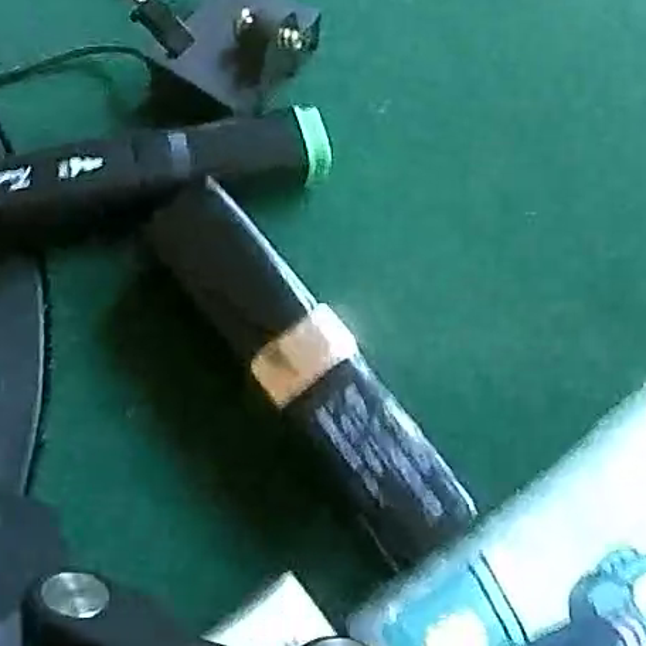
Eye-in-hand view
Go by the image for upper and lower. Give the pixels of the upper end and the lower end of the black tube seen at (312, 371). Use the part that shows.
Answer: (173, 198) and (440, 549)
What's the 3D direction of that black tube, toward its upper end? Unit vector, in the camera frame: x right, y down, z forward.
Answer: x=-0.63, y=-0.75, z=0.21
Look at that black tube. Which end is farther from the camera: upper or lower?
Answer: Upper
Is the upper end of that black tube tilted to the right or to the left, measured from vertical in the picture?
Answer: Left
